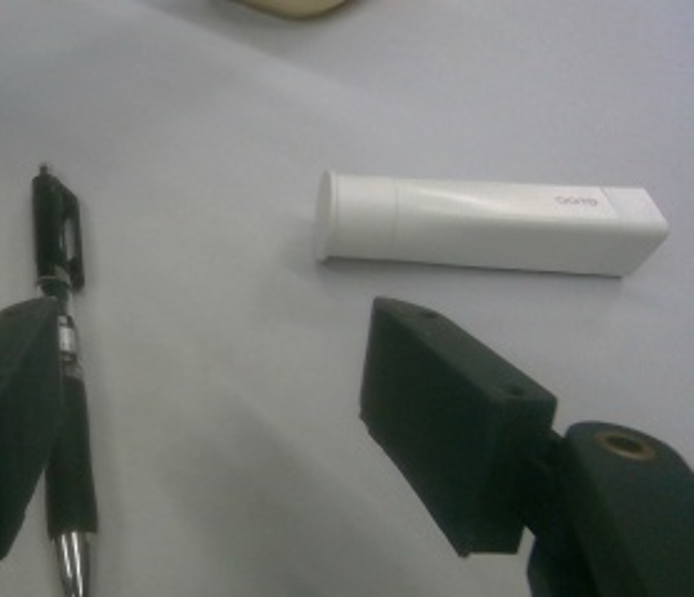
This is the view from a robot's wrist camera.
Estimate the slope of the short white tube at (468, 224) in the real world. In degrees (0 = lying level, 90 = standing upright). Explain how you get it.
Ends: right (667, 237); left (316, 213)
Axis, left to right (right, down, forward): x=0.96, y=0.08, z=0.26
Up: x=0.18, y=-0.62, z=-0.76
Result: 4°
